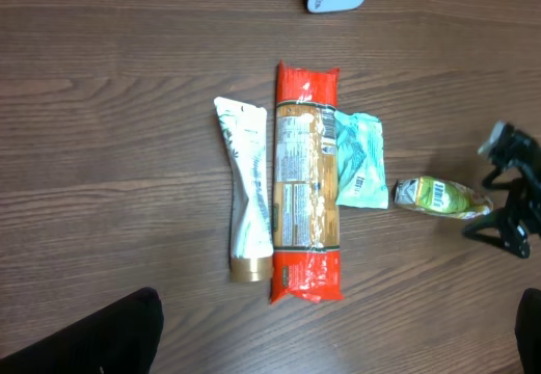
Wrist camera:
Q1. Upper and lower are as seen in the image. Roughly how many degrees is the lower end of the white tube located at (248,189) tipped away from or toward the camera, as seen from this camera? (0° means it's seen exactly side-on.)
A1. 8 degrees toward.

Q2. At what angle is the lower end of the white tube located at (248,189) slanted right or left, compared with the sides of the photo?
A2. 4 degrees right.

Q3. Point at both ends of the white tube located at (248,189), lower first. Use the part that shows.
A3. (255,281) and (242,97)

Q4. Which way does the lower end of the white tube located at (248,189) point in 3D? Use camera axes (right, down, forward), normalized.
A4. [0.08, 0.99, -0.13]

